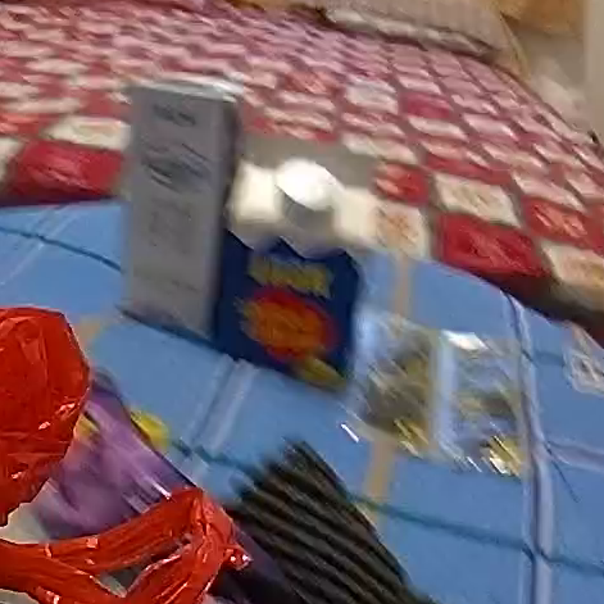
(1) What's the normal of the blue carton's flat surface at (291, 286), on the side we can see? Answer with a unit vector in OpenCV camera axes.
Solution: [-0.10, 0.36, -0.93]
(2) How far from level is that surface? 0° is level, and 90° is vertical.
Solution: 88°
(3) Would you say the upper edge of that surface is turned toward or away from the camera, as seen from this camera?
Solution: toward
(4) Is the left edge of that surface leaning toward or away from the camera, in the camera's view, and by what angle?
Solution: 6° away
